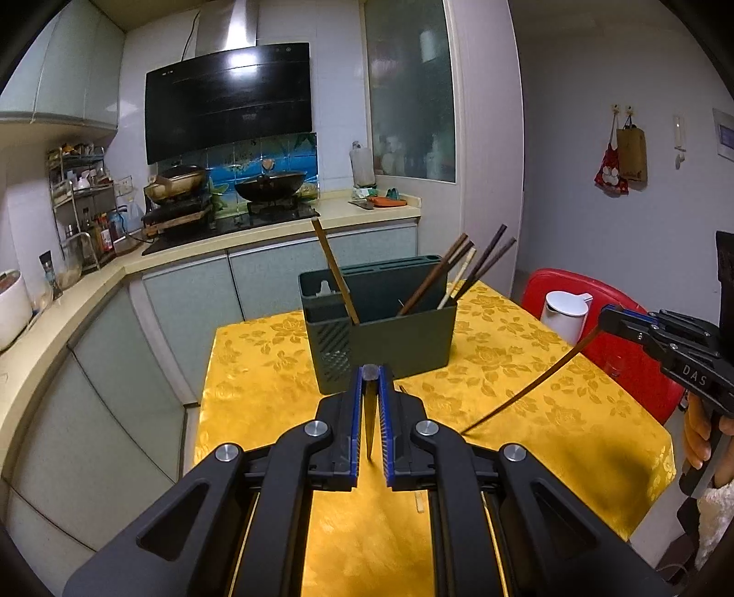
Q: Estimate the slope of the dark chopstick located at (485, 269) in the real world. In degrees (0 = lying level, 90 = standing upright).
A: 50°
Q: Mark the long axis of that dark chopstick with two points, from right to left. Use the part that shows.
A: (515, 238) and (454, 299)
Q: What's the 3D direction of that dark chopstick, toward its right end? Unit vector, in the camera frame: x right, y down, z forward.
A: [0.61, -0.66, -0.43]
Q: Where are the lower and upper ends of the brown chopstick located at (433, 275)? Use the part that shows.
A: (399, 317) and (465, 234)
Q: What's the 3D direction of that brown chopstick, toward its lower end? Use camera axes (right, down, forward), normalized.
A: [-0.53, 0.73, 0.43]
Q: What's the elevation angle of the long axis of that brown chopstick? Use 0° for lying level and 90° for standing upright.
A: 55°
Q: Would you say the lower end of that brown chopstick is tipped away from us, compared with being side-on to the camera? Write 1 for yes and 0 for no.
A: 1
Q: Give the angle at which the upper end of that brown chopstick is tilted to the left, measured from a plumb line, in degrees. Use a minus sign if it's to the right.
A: -34
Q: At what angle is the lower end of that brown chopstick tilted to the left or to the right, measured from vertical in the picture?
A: left by 39°
